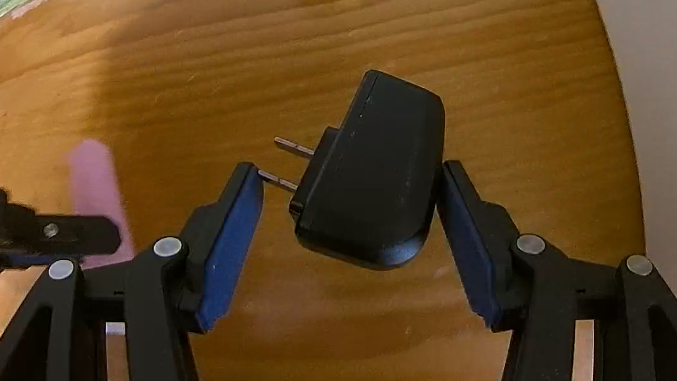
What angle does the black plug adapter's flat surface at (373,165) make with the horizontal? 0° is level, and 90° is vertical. 22°
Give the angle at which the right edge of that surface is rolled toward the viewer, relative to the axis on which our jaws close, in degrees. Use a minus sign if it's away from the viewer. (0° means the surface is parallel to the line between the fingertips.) -3
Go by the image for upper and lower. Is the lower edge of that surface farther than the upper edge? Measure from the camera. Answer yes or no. no
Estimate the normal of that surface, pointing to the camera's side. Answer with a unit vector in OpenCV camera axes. x=0.03, y=-0.38, z=-0.92
